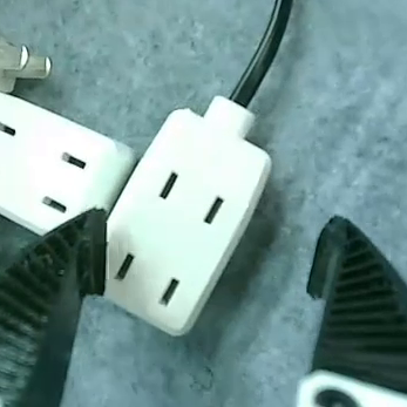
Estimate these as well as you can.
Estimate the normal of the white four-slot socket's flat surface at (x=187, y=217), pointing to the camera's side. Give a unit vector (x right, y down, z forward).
x=-0.05, y=-0.03, z=-1.00
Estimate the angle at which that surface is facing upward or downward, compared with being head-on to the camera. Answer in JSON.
{"direction": "none", "degrees": 0}
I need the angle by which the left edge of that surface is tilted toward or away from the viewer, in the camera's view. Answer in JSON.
{"direction": "away", "degrees": 5}
